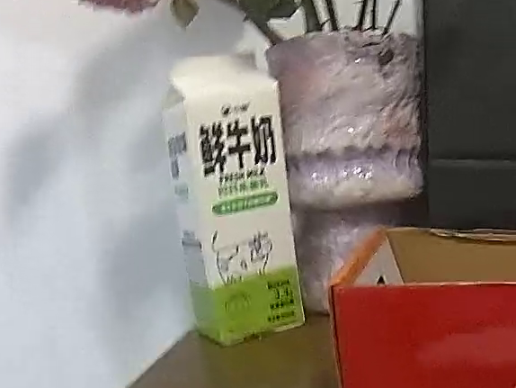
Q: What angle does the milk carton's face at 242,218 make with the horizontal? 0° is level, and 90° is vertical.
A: 89 degrees
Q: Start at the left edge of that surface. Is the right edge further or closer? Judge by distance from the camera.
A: Further
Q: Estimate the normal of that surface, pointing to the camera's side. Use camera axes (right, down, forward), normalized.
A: x=0.35, y=-0.02, z=-0.94
